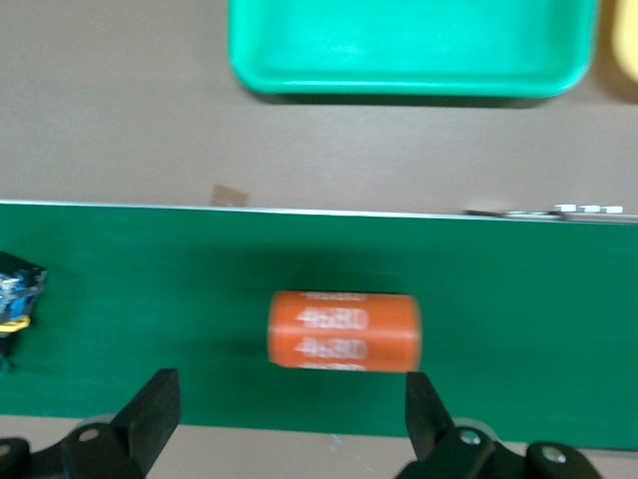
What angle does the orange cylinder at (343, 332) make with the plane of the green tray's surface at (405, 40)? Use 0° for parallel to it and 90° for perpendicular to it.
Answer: 0°
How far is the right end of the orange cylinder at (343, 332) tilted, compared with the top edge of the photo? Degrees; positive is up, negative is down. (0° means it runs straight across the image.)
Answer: -1
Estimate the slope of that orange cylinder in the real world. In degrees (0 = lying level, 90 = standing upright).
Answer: 0°
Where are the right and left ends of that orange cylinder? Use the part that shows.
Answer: (421, 334) and (268, 331)
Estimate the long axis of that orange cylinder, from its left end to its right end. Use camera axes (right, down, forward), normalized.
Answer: (1.00, 0.01, -0.05)
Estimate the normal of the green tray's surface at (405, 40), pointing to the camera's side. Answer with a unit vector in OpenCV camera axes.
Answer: (-0.06, 0.10, -0.99)
